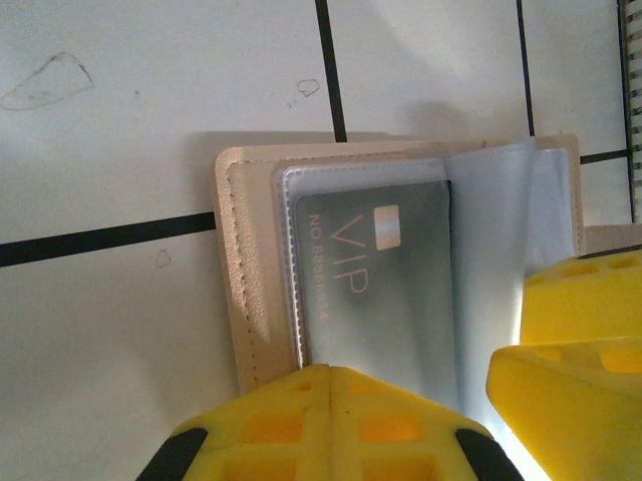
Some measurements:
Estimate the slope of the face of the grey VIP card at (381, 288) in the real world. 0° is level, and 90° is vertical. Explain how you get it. Normal (right, down, forward): [0.59, 0.03, -0.80]
Up: [0.56, 0.00, -0.83]
Result: 3 degrees
